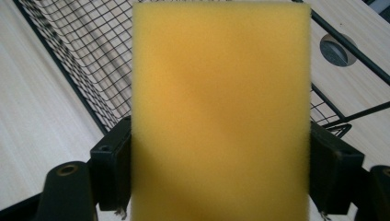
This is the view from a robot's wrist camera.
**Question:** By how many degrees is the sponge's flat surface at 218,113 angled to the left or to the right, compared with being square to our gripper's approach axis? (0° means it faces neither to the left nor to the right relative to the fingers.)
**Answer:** left by 1 degree

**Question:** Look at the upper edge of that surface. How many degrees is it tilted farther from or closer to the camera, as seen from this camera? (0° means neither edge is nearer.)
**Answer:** closer by 5 degrees

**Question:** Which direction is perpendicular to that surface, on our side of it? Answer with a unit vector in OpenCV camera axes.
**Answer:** x=0.00, y=0.07, z=-1.00

